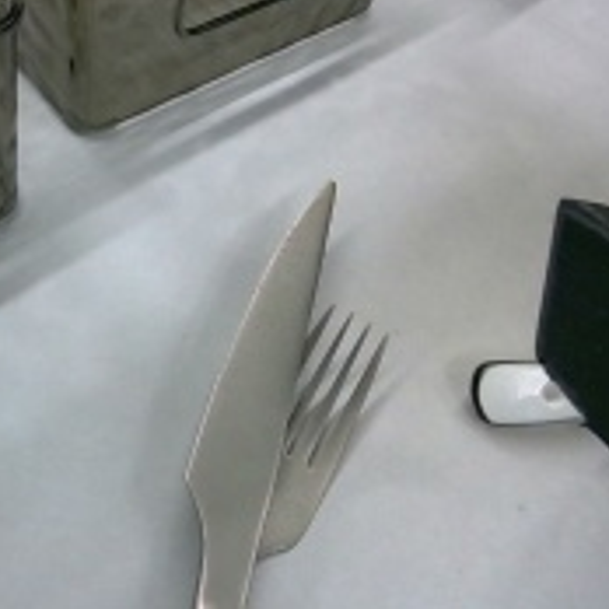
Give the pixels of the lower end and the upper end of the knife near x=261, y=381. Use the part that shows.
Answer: x=197, y=605 and x=317, y=179
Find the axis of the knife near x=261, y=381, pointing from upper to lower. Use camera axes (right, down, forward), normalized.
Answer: x=-0.24, y=0.86, z=-0.44
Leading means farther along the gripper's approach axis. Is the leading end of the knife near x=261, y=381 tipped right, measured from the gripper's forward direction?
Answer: Yes
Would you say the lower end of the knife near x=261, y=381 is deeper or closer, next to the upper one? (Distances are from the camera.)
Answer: Closer
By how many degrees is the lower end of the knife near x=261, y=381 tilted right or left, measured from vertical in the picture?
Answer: 16 degrees left
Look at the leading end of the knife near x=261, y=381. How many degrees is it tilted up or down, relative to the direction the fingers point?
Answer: 39 degrees up
